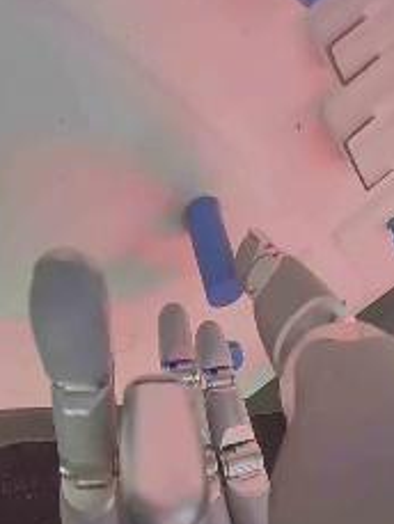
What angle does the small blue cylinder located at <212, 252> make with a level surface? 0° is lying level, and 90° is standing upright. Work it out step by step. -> Ends: upper <198, 197>; lower <227, 305>
Axis, lower to upper (right, down, forward): [-0.23, -0.74, 0.64]
Up: [0.28, 0.76, -0.59]
Result: 86°
